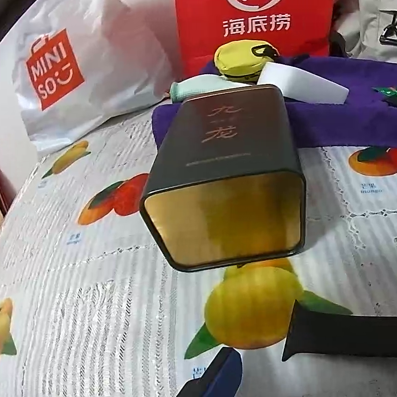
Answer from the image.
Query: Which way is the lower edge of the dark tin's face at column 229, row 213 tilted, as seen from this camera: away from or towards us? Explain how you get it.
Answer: Normal (right, down, forward): x=-0.06, y=0.66, z=-0.75
Result: away from us
